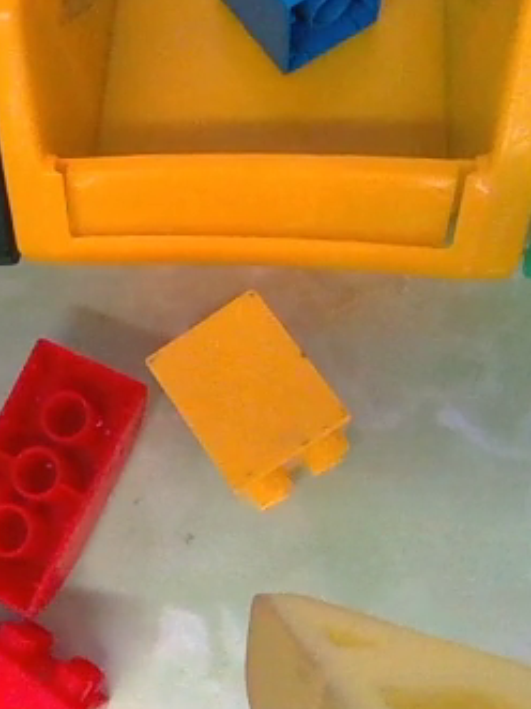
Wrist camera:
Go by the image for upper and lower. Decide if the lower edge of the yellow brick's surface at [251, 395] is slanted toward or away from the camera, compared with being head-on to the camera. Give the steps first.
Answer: Normal (right, down, forward): x=-0.02, y=-0.25, z=-0.97
Result: toward the camera
